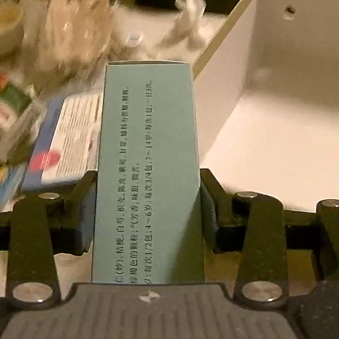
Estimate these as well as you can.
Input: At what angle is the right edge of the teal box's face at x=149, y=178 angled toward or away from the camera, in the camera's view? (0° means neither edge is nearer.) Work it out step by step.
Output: Normal (right, down, forward): [0.04, -0.38, -0.92]
Result: 0°.
